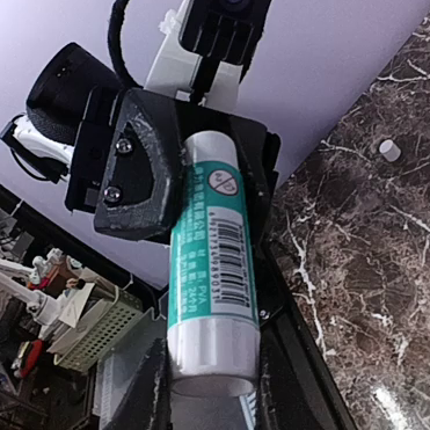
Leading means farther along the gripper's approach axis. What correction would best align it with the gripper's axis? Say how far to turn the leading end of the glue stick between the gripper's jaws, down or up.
Turn it 17° down.

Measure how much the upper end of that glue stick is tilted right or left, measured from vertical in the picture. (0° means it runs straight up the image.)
1° right.

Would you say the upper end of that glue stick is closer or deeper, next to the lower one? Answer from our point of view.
Deeper.

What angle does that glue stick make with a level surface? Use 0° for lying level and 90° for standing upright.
10°.

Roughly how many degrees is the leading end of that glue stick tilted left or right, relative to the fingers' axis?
1° right.

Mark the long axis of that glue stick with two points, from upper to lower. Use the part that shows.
<213, 131> and <210, 396>

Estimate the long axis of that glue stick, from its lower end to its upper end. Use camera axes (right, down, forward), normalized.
x=0.00, y=-0.78, z=0.62

